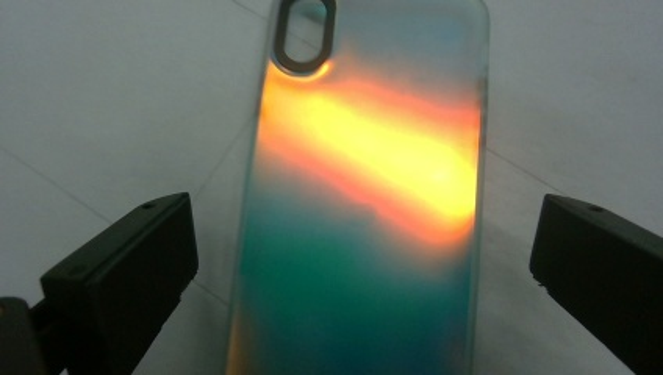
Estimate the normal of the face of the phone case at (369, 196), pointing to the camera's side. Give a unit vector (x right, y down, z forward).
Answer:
x=-0.04, y=-0.13, z=-0.99
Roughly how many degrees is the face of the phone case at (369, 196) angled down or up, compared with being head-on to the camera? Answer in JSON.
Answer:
{"direction": "up", "degrees": 6}
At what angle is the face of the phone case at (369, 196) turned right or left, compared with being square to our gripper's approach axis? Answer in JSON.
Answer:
{"direction": "left", "degrees": 3}
